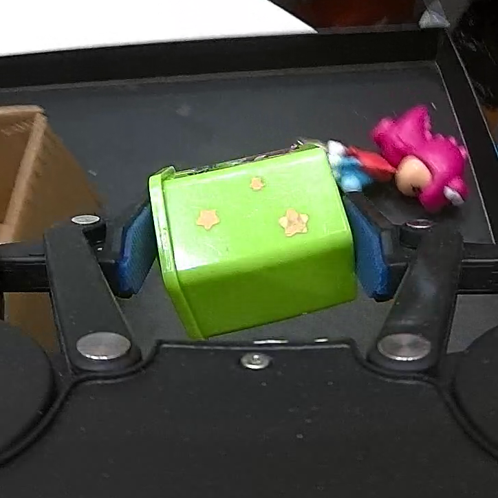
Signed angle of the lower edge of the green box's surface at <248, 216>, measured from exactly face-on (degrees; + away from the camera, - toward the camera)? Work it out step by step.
Normal (right, down, forward): x=-0.04, y=-0.31, z=-0.95
Result: -22
